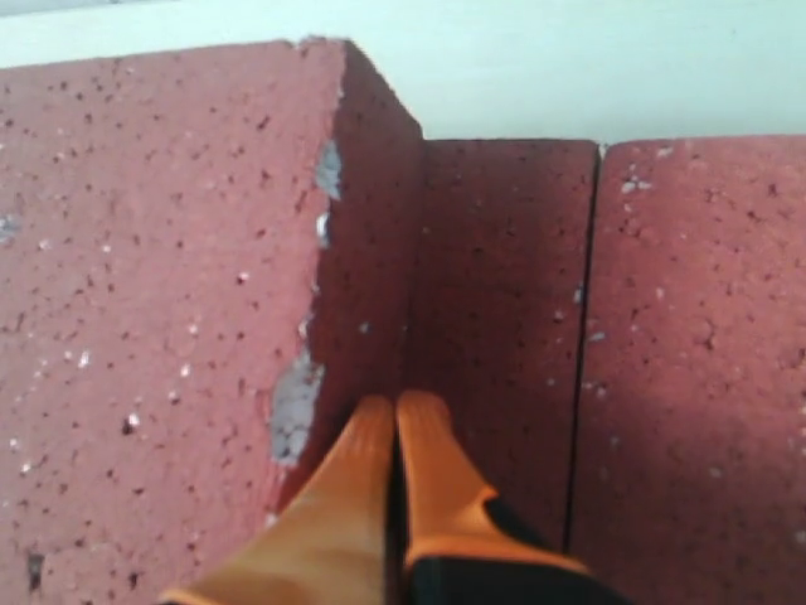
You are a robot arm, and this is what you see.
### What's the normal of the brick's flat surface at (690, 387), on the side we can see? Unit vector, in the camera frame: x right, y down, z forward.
[-0.36, -0.12, -0.92]

